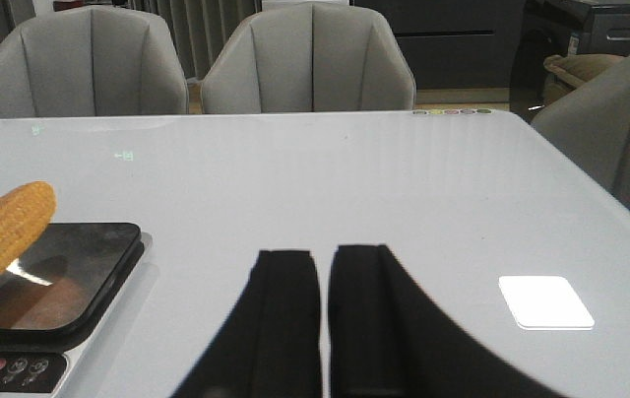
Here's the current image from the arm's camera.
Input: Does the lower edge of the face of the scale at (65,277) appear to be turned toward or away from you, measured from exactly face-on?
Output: Toward
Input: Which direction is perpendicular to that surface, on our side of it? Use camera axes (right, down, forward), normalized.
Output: (-0.03, -0.88, -0.48)
